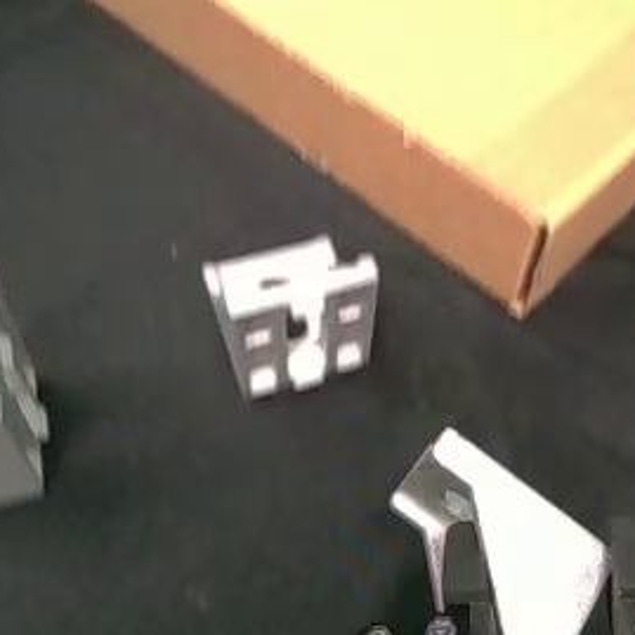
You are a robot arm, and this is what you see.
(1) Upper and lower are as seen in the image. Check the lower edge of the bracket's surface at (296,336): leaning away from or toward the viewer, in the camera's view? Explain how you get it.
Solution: Normal (right, down, forward): x=0.31, y=0.81, z=-0.50
Result: Away from the viewer
